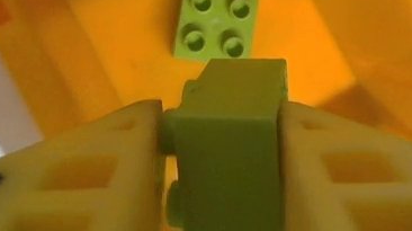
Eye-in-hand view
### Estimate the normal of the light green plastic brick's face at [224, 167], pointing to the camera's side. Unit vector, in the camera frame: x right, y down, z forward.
x=-0.18, y=0.49, z=-0.85

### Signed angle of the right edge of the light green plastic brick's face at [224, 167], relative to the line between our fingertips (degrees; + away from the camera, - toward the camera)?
-9

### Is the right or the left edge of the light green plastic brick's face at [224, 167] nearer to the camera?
Right

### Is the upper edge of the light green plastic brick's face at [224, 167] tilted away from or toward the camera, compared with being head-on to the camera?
Toward

